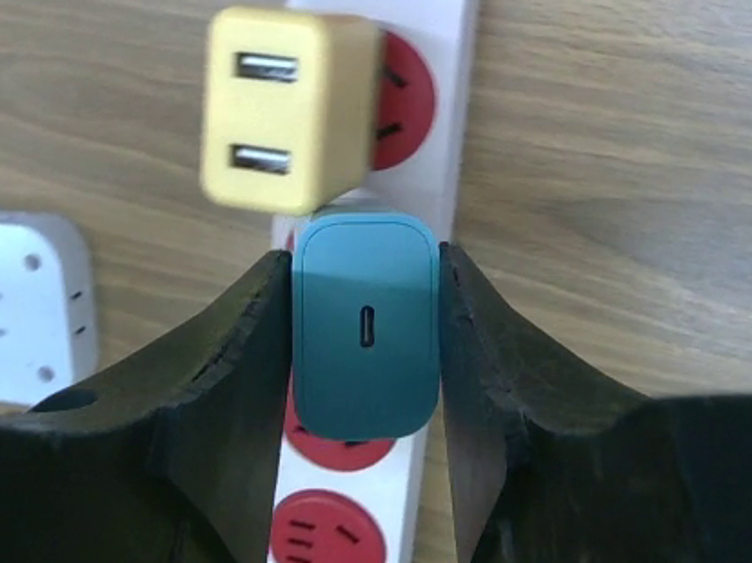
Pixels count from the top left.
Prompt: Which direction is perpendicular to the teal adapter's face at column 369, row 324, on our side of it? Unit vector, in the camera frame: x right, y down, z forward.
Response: [0.01, 0.16, -0.99]

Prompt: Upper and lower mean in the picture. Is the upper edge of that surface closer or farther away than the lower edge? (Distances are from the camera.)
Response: closer

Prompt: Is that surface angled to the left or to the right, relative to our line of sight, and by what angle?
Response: 0 degrees

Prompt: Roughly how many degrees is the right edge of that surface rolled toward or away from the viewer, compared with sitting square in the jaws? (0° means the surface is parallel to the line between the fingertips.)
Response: away from the viewer by 2 degrees

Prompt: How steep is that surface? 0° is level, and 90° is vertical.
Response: 18 degrees

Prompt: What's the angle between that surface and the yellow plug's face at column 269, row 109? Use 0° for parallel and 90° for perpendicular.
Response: 17 degrees

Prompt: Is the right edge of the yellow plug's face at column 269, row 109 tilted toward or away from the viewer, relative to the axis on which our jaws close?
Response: toward the viewer

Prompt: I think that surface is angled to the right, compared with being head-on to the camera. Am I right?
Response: no

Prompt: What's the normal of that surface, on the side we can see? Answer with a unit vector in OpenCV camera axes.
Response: [-0.22, 0.32, -0.92]

